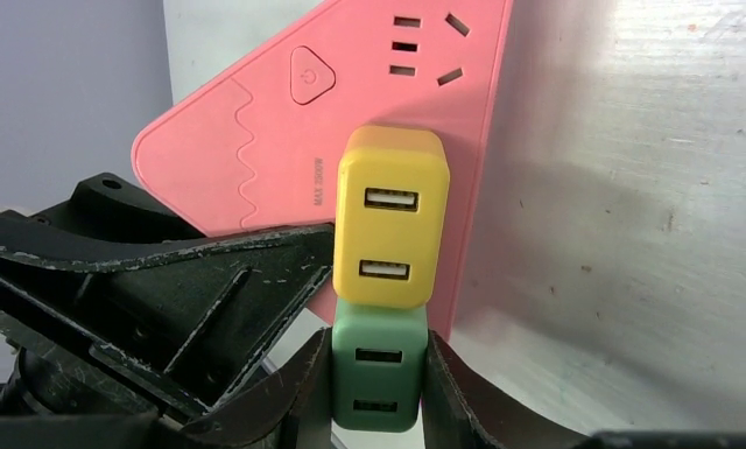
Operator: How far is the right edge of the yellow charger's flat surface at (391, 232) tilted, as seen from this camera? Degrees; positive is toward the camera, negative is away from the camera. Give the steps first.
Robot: Normal (right, down, forward): x=-0.07, y=0.23, z=-0.97
Result: 2
